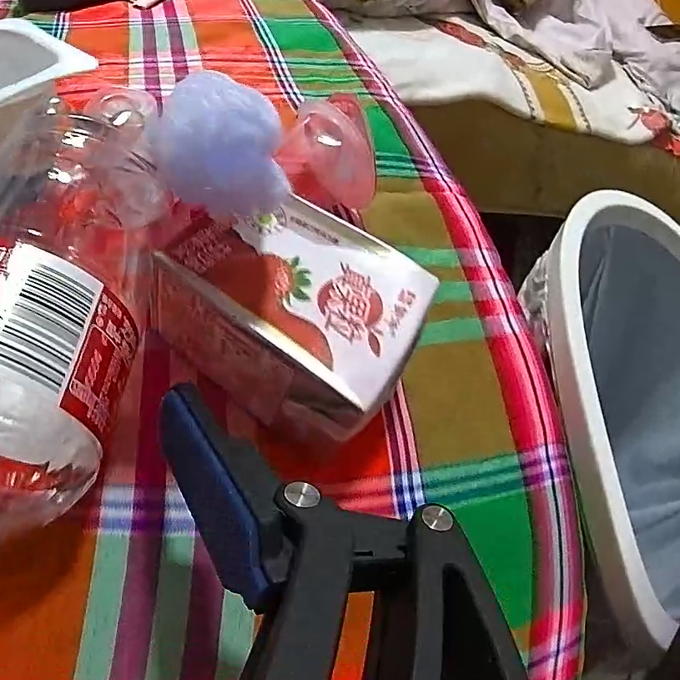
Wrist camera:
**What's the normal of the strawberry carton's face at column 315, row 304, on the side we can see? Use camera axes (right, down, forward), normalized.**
x=0.30, y=-0.52, z=-0.80

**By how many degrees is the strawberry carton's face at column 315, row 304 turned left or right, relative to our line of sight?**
18 degrees right

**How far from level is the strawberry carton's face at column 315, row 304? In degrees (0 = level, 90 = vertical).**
2 degrees

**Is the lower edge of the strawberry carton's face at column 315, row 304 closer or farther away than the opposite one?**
closer

